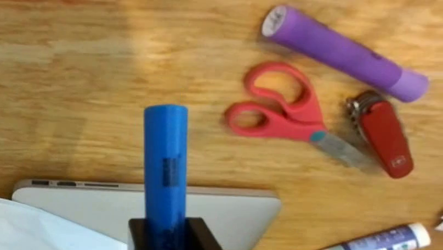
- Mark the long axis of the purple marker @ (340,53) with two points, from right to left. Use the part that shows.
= (423,95) and (266,16)
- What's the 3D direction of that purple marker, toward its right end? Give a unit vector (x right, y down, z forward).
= [0.77, 0.31, 0.56]
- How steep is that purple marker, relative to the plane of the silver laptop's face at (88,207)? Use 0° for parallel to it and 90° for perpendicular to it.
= 1 degree
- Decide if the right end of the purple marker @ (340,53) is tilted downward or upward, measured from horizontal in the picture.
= down
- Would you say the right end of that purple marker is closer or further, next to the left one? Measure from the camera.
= further
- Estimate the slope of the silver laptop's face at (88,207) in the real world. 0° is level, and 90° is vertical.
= 6 degrees
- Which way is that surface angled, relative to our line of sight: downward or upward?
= down
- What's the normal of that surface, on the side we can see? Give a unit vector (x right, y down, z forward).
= [0.32, 0.54, -0.78]
